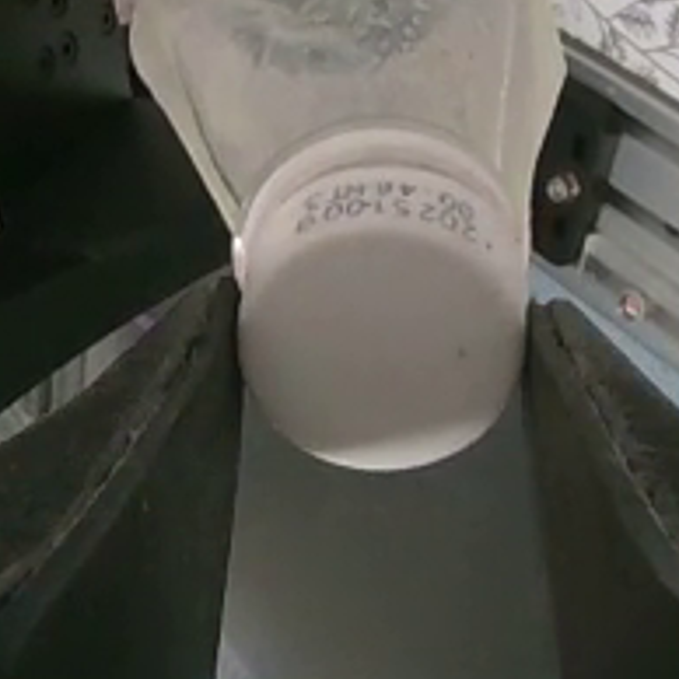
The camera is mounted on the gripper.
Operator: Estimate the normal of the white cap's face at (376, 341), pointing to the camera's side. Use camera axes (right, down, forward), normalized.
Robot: [-0.06, 0.50, -0.86]
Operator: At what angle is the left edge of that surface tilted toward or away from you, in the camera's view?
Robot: Away by 3 degrees.
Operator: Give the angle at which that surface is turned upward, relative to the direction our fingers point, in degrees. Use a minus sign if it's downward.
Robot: 28
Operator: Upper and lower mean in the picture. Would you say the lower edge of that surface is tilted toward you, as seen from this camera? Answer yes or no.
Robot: No.
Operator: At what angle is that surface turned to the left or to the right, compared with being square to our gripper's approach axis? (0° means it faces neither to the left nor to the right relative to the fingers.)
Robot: Left by 1 degree.
